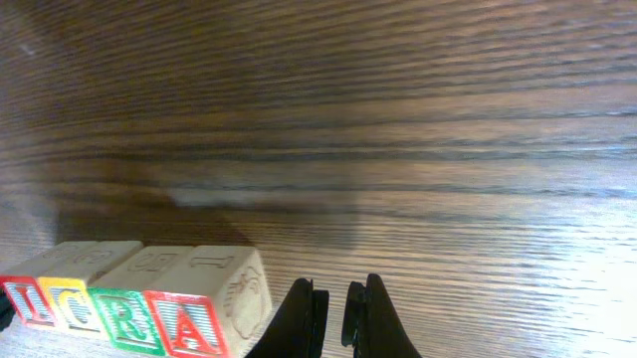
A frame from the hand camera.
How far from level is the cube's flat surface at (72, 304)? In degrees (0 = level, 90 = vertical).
1 degree
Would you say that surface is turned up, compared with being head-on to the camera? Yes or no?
No
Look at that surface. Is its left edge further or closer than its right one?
Further
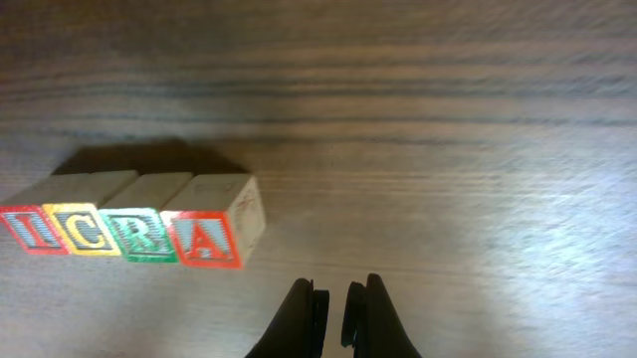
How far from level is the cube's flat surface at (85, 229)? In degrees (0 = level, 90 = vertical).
1 degree
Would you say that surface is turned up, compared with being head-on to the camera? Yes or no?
No
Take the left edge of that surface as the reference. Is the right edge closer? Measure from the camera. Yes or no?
Yes
